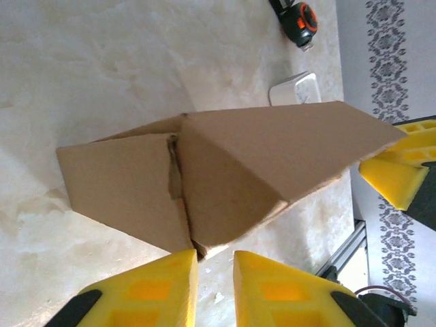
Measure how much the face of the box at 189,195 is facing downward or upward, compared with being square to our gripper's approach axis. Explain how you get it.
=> Normal (right, down, forward): [-0.64, 0.30, -0.70]
Fingers: [-0.01, -0.43, 0.90]
Result: Up by 2°.
